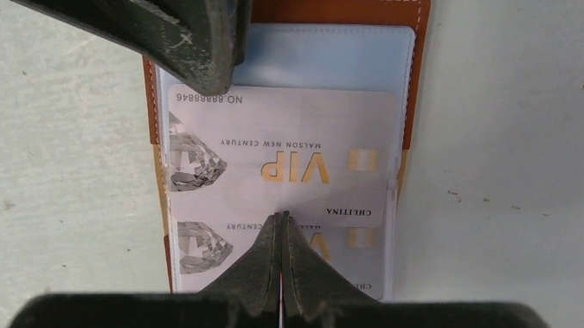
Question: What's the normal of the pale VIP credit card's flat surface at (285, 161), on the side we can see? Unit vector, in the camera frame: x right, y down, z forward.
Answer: [0.03, 0.23, -0.97]

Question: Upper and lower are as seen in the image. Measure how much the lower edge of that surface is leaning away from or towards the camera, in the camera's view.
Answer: away from the camera by 13°

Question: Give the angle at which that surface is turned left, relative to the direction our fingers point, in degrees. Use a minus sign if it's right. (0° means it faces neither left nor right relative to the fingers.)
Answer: -1

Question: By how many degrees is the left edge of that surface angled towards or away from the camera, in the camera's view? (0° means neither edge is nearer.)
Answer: towards the camera by 1°

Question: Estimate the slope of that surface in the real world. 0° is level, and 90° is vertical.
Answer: 6°

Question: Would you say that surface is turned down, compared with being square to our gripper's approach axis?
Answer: no

